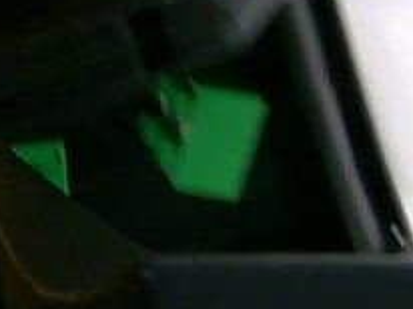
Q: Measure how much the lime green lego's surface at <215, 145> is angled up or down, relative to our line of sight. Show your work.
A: Normal (right, down, forward): [0.24, 0.44, -0.87]
Result: 26 degrees down
